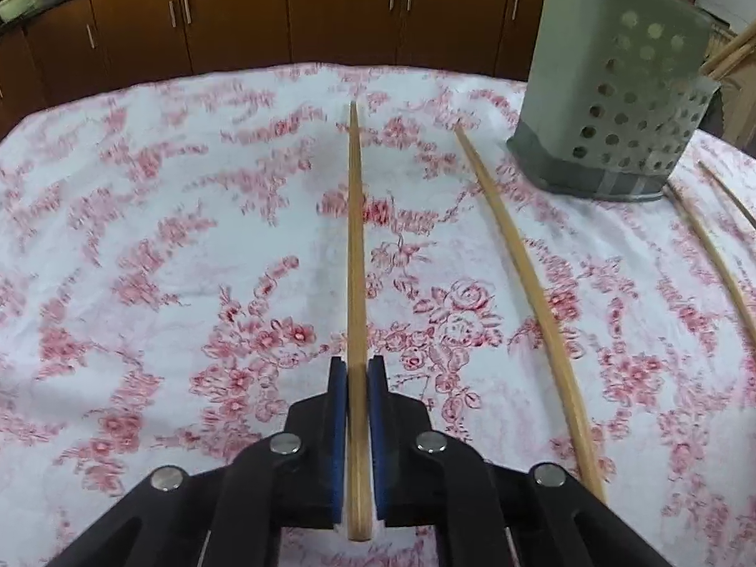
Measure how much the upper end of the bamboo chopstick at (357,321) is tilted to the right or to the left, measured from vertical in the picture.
left by 1 degree
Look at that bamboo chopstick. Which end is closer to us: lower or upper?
lower
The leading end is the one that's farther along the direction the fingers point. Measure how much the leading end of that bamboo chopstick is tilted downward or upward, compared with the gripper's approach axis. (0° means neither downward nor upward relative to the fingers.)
up by 32 degrees
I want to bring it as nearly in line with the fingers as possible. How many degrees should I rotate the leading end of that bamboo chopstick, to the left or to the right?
0 degrees
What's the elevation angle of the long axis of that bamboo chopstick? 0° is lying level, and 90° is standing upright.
4 degrees
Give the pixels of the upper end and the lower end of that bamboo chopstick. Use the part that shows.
(354,100) and (360,541)
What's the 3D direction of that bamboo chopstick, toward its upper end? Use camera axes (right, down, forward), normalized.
[-0.05, -0.75, 0.66]
